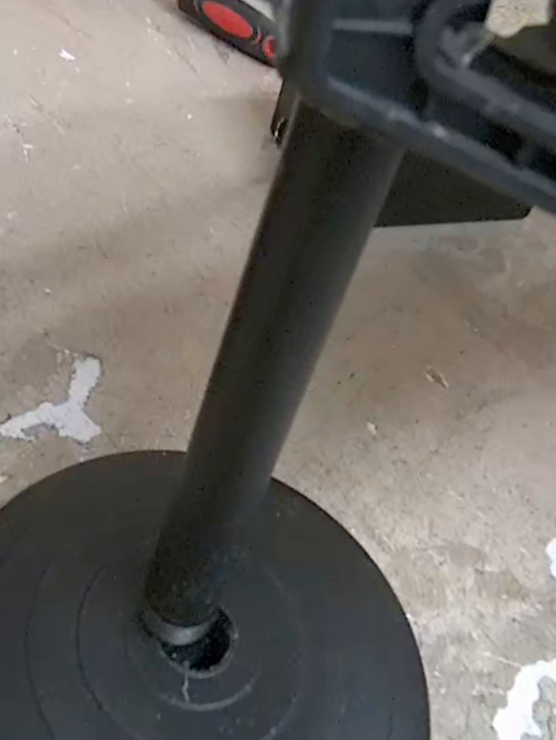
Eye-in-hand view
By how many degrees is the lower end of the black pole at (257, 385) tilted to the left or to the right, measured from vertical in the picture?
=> Left by 20 deg
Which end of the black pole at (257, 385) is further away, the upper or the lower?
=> Lower
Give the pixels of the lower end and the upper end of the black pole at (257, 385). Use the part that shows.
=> (161, 644) and (353, 127)
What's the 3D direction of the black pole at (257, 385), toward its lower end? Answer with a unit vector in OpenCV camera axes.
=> [-0.30, 0.73, 0.61]
